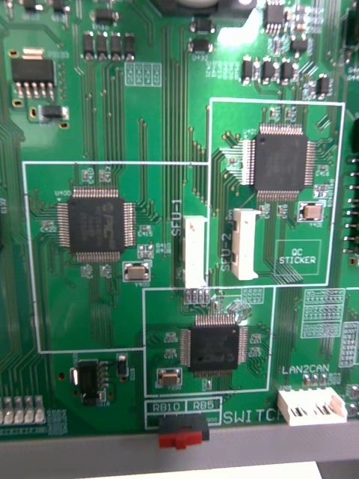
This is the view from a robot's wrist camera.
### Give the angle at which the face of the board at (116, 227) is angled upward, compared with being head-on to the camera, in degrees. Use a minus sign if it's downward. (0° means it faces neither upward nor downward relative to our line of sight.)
-7

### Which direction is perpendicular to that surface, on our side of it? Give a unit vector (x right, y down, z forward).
[0.10, 0.17, -0.98]

